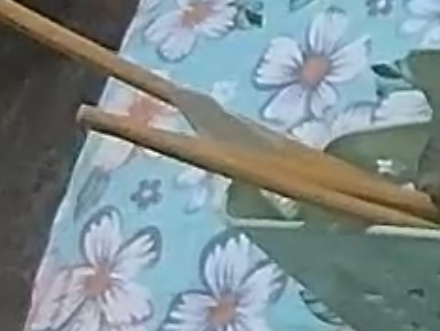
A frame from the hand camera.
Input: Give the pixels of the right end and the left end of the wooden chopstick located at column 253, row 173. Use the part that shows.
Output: column 429, row 232 and column 79, row 112
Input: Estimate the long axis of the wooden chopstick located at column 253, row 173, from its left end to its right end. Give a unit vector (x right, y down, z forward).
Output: (0.89, 0.29, 0.34)
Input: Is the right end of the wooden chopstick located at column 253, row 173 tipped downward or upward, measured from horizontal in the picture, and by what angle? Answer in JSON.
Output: {"direction": "down", "degrees": 19}
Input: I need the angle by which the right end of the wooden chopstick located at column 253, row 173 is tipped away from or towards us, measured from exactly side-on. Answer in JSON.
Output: {"direction": "away", "degrees": 22}
